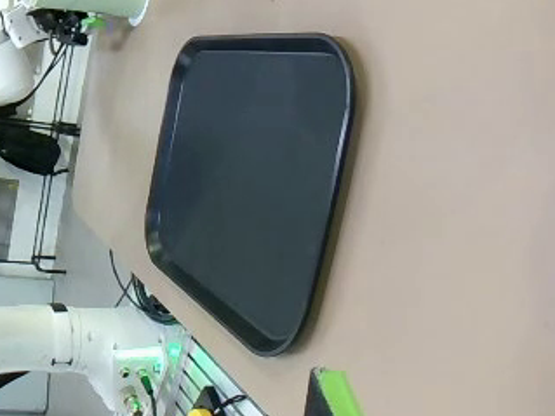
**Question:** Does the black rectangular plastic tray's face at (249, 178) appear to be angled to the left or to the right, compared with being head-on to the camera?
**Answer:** Left

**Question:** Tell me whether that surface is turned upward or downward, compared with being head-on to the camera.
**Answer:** Up

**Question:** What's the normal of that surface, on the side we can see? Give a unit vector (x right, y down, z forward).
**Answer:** (-0.83, -0.09, -0.55)

